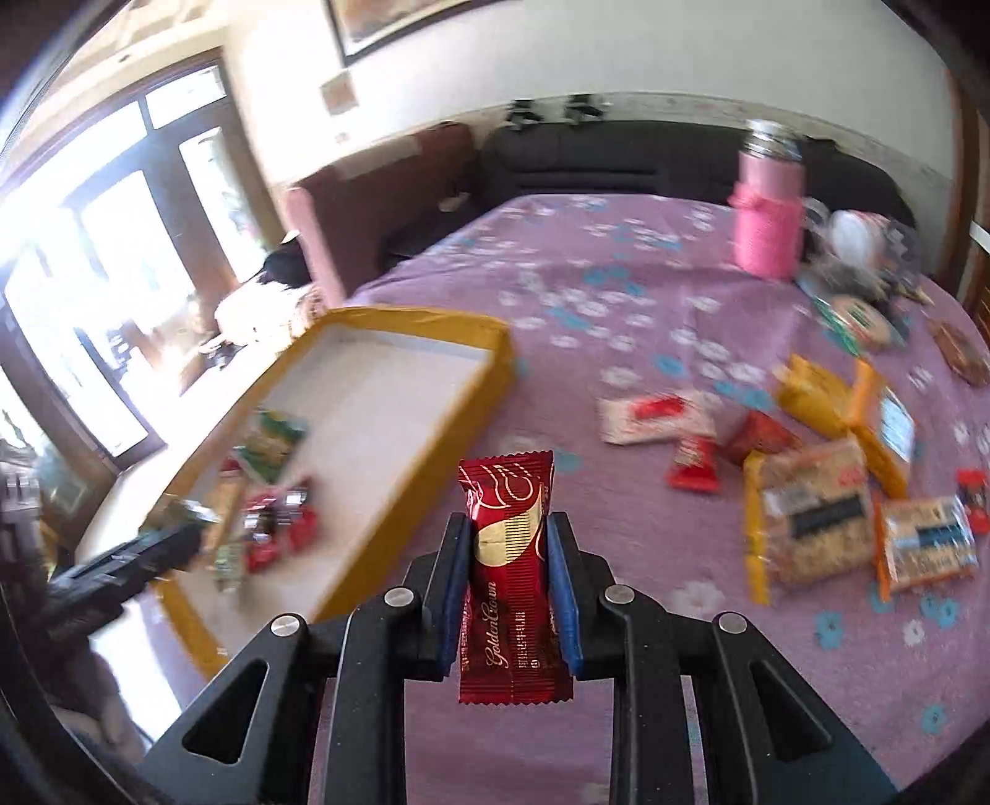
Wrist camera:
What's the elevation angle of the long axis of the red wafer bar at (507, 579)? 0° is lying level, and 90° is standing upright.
0°.

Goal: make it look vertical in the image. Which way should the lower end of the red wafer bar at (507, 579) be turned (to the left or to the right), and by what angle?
Turn it to the right by 1°.

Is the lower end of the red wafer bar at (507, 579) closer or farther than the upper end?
Closer.

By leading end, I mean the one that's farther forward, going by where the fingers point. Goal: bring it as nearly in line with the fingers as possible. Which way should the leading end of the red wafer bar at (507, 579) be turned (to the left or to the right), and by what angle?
Turn it to the left by 1°.

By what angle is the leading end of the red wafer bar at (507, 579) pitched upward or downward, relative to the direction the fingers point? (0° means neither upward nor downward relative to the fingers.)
Upward by 34°.

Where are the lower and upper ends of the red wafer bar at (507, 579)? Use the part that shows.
(505, 704) and (509, 452)

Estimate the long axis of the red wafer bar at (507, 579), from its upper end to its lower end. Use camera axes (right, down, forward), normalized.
x=-0.03, y=0.71, z=-0.70

